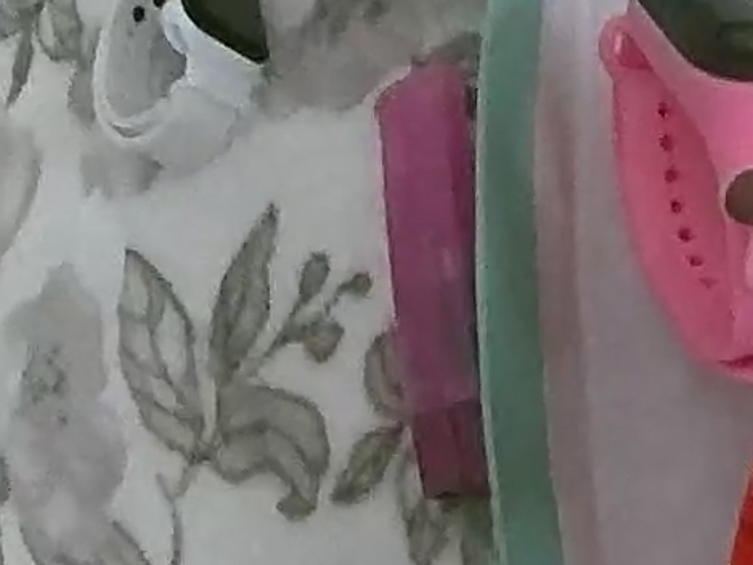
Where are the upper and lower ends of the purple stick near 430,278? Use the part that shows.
427,52 and 456,502
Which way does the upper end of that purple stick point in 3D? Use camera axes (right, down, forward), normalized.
(-0.05, -0.93, 0.35)
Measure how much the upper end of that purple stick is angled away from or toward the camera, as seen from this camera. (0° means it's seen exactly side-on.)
22 degrees away from the camera
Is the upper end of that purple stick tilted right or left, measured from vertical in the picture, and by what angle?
4 degrees left
